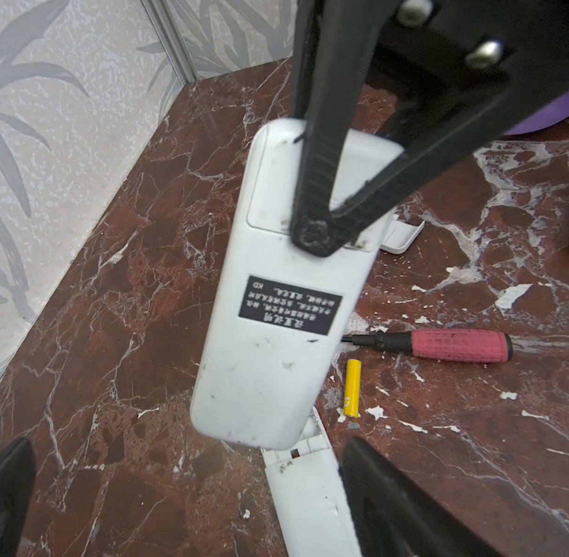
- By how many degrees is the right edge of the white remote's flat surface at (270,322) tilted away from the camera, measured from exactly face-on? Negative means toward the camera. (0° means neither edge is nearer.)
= 7
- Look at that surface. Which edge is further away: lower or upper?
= The lower edge
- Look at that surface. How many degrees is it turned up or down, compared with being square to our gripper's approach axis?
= 6 degrees up
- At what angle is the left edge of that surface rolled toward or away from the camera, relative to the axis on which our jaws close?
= 8 degrees away from the camera
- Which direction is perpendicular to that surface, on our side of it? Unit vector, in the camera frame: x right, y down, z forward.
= (0.15, 0.35, -0.92)
